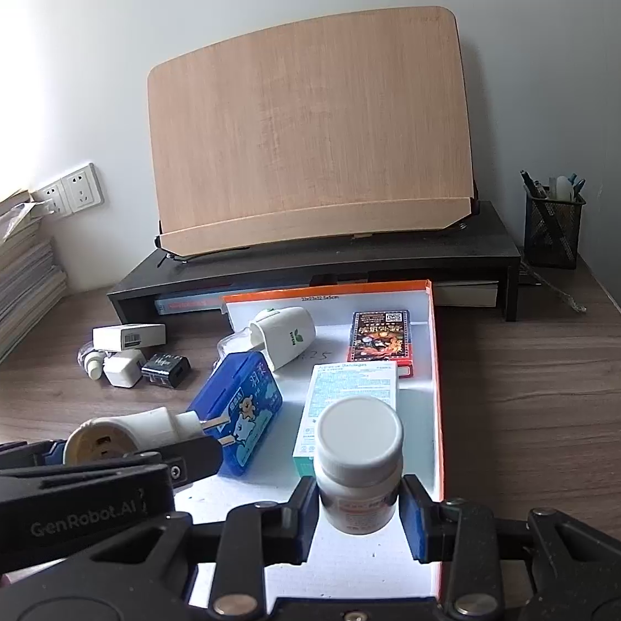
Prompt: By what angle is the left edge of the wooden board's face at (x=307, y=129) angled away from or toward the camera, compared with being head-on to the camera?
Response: 16 degrees away from the camera.

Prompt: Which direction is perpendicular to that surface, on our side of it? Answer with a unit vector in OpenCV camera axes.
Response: (-0.26, 0.28, -0.92)

